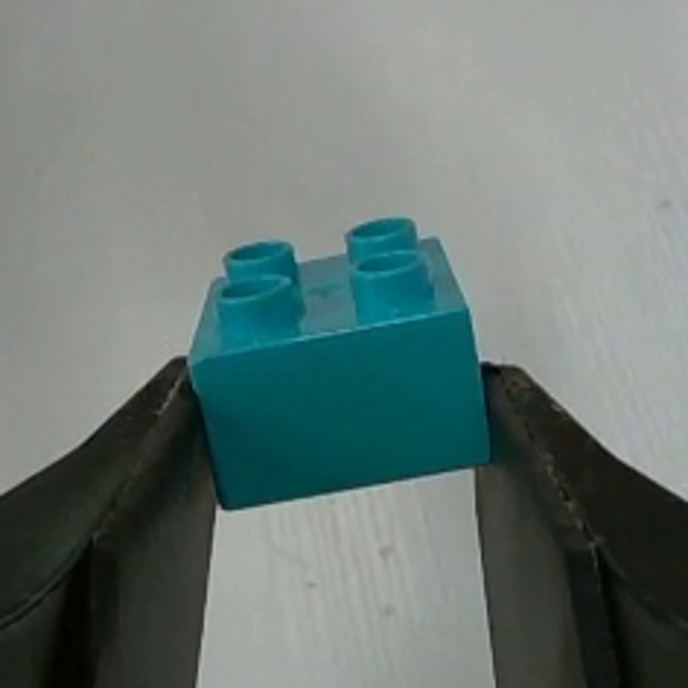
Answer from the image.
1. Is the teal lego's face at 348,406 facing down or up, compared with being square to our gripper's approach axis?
Up
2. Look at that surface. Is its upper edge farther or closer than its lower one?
Closer
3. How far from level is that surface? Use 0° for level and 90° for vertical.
42°
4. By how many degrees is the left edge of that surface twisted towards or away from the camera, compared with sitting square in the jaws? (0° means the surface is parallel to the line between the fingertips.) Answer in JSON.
{"direction": "towards", "degrees": 1}
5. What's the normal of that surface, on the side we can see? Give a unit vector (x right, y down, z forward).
(0.01, 0.35, -0.94)
